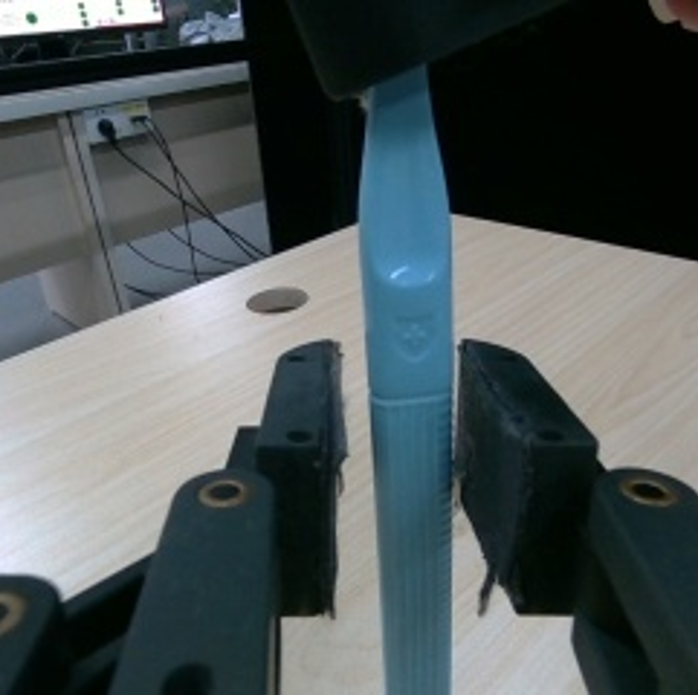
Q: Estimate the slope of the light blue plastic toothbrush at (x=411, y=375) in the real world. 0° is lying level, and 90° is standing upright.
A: 81°
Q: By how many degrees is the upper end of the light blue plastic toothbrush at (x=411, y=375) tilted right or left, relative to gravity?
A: 1° right
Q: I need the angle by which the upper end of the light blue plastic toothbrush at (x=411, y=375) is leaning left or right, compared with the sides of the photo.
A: 2° left
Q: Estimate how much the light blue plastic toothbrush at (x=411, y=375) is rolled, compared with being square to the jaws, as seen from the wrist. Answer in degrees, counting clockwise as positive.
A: -4
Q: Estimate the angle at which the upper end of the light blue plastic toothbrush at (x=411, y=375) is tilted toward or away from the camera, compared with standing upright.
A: 9° away from the camera
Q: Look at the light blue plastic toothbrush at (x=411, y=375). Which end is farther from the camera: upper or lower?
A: the lower end
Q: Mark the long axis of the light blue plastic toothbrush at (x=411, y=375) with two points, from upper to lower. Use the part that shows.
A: (x=401, y=69) and (x=421, y=694)
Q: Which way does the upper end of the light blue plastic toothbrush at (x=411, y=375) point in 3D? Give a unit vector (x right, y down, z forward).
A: (-0.06, -0.94, -0.35)
